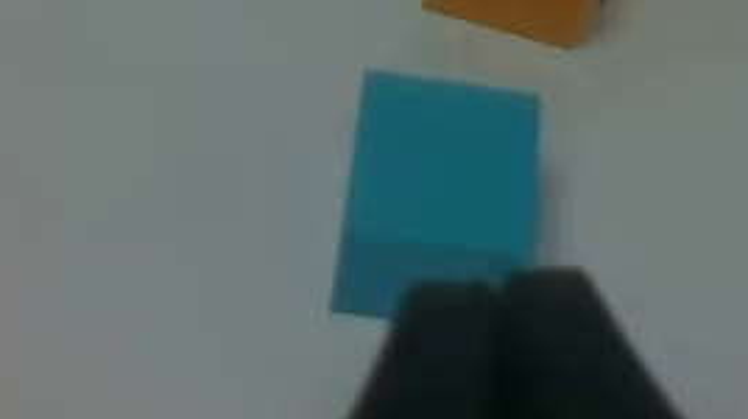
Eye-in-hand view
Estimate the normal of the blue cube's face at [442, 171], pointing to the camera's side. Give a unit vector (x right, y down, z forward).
(0.10, -0.47, -0.88)
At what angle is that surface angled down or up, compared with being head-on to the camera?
29 degrees up
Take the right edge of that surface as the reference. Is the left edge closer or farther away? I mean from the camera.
Closer
